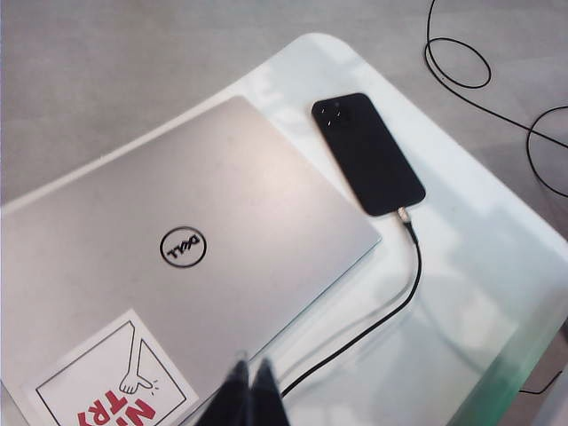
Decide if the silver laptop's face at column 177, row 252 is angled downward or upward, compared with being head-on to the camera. upward
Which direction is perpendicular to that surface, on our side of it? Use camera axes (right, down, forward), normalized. (0.19, -0.45, -0.87)
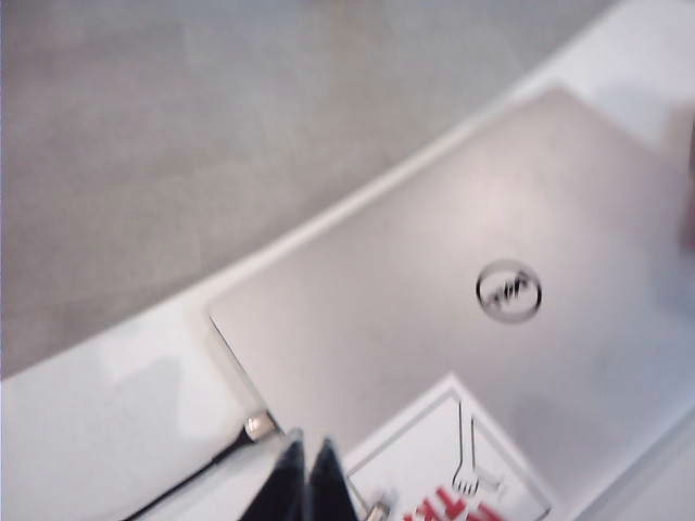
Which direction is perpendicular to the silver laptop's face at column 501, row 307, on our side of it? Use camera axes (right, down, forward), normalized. (-0.08, -0.48, -0.87)
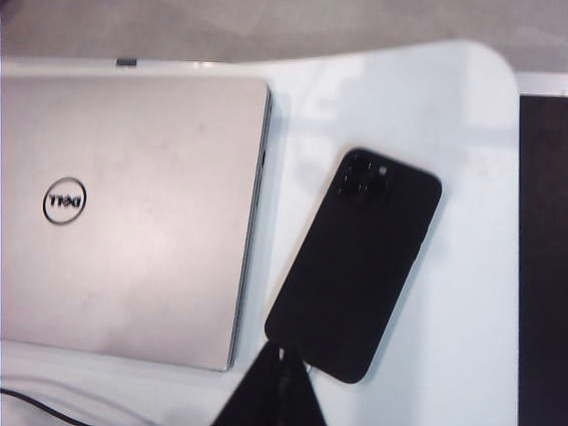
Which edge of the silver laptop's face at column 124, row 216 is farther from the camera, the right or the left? the left edge
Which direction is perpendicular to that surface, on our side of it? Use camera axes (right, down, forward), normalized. (-0.26, -0.20, -0.94)
